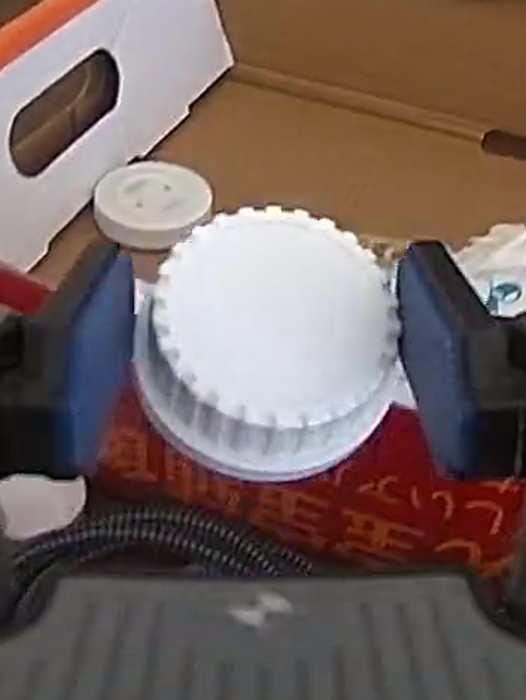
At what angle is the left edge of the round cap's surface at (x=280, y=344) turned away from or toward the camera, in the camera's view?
2° toward
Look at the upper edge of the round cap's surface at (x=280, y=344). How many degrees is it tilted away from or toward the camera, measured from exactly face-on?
21° away
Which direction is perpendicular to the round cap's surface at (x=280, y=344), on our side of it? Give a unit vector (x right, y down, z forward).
(0.02, -0.36, -0.93)
